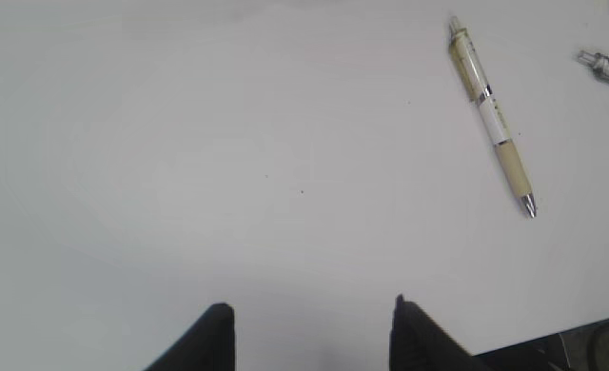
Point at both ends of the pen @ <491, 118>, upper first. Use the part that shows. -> <449, 18> and <534, 217>
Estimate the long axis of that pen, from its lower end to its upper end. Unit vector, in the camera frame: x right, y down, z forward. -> (-0.36, -0.92, 0.13)
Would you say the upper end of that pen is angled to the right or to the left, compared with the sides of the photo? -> To the left
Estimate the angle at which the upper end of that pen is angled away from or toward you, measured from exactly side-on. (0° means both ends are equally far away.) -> Away from me by 6°
